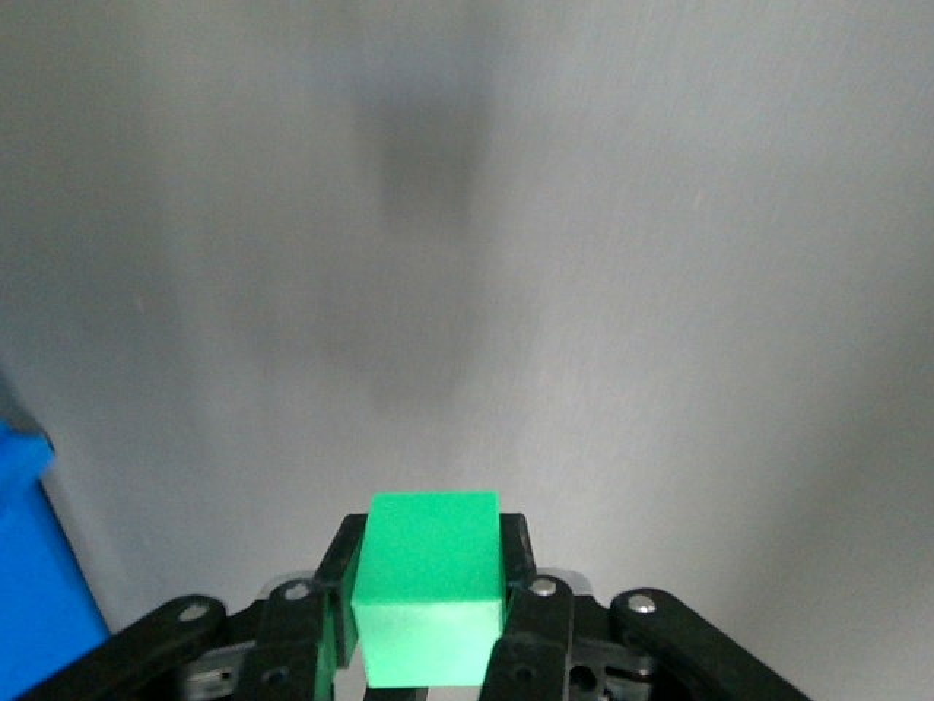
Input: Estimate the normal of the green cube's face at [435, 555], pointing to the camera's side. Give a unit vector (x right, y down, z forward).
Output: x=0.00, y=-0.86, z=-0.52
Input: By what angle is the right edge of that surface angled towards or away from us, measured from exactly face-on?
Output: Towards by 2 degrees.
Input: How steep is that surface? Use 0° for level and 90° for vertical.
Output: 88 degrees.
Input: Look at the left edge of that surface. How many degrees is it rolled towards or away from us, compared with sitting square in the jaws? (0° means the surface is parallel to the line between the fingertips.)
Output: Towards by 1 degree.
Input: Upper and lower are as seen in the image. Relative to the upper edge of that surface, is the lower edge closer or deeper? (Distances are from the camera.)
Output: Closer.
